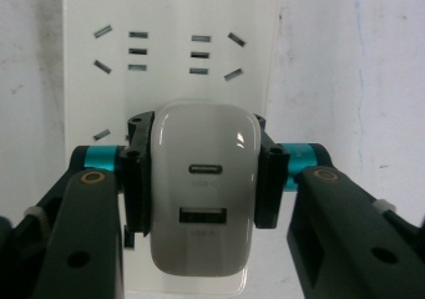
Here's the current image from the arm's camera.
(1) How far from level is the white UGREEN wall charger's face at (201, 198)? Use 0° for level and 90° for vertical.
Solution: 1°
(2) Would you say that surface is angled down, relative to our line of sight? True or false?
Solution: true
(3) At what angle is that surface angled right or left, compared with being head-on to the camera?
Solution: right by 5°
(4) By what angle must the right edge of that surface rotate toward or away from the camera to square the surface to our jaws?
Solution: turn it away from the camera by 2°
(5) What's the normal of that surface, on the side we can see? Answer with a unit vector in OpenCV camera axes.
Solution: x=0.12, y=0.18, z=-0.98
